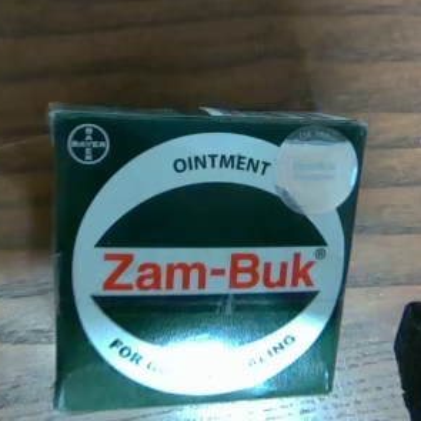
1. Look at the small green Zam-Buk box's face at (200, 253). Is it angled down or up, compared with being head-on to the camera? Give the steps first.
Normal (right, down, forward): x=0.21, y=0.26, z=-0.94
Result: down
